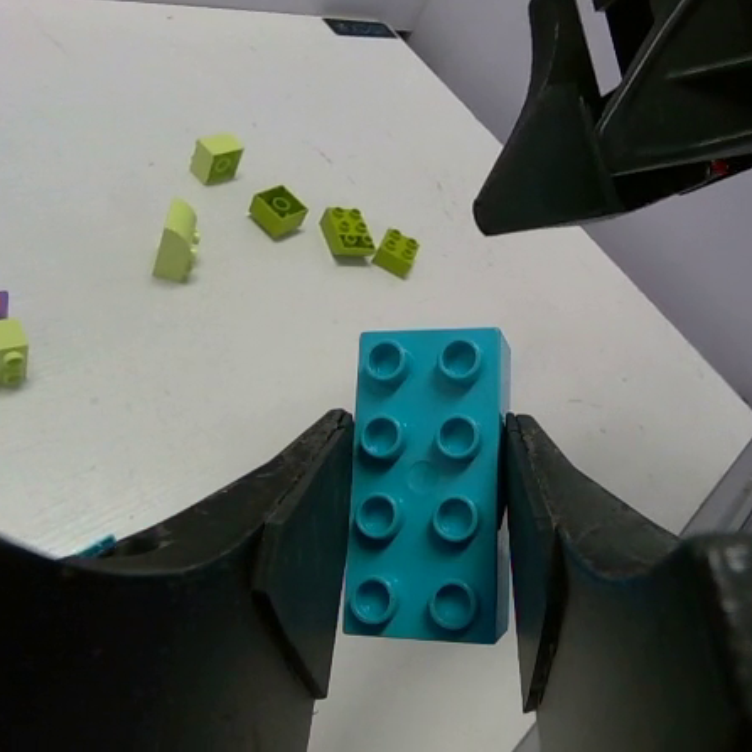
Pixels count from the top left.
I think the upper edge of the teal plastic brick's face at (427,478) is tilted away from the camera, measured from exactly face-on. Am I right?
Yes

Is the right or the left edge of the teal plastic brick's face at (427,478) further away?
Left

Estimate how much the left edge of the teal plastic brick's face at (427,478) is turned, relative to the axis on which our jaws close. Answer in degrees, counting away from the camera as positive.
9

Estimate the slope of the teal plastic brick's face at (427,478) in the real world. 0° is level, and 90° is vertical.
44°

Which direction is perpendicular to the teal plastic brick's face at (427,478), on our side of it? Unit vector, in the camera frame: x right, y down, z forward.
x=-0.28, y=-0.29, z=-0.92

